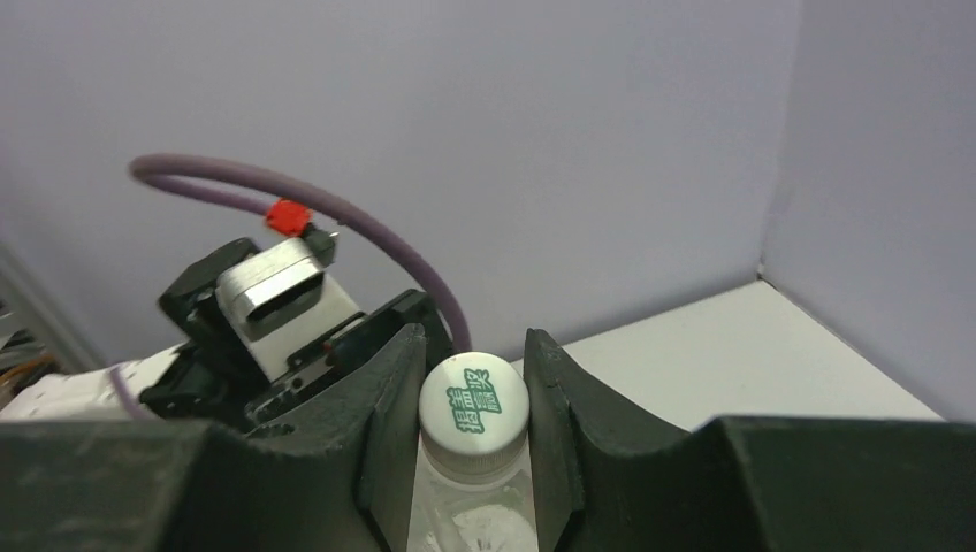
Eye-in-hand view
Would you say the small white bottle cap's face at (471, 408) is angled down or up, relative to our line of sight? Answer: up
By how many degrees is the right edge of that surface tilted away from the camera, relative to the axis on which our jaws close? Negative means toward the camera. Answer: -6
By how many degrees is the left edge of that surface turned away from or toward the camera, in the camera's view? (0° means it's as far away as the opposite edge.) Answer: away from the camera by 8 degrees
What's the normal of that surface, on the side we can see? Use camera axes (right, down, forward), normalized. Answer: [-0.10, -0.54, -0.84]
